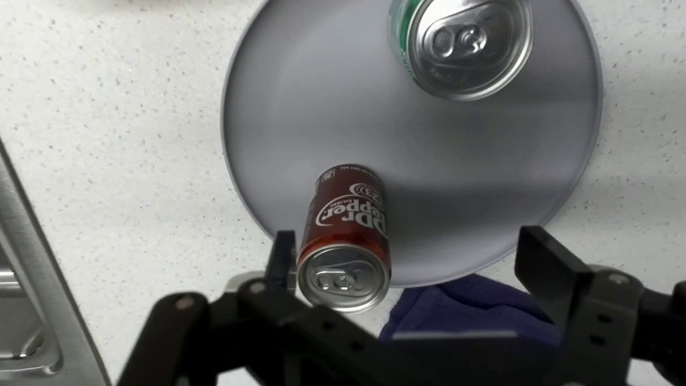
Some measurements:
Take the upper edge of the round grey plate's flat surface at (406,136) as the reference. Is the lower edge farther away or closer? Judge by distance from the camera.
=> Farther away
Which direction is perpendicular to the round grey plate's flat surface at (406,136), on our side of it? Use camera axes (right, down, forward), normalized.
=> [-0.01, 0.46, -0.89]
